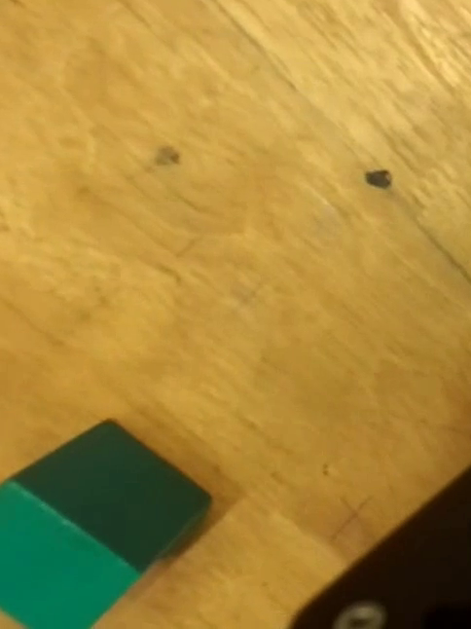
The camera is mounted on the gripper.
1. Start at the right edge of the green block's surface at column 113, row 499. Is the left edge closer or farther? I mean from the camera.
Closer.
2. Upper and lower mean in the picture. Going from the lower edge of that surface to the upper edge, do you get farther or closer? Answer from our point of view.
Farther.
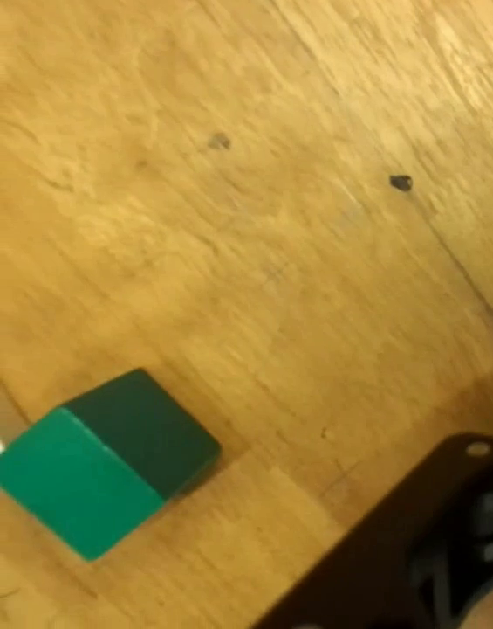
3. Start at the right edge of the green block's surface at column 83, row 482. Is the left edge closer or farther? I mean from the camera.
Farther.
